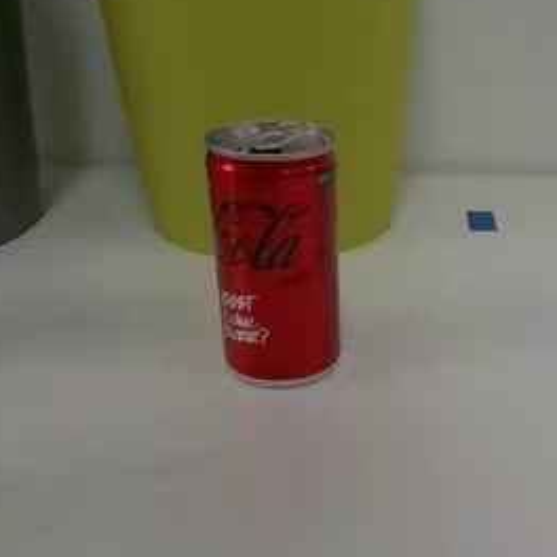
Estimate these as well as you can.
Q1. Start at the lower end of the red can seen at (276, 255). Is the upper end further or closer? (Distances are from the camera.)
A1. closer

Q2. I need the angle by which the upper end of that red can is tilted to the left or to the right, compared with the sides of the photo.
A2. 3 degrees to the left

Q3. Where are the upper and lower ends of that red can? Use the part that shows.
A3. (269, 121) and (283, 385)

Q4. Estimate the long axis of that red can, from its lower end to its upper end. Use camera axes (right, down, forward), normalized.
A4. x=-0.04, y=-0.90, z=-0.43

